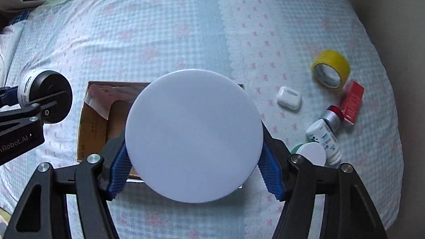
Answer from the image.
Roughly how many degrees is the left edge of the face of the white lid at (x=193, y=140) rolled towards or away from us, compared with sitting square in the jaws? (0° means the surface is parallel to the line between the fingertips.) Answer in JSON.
{"direction": "away", "degrees": 2}

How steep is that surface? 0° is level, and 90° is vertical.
10 deg.

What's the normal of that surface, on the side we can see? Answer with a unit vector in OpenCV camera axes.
(0.07, -0.03, -1.00)

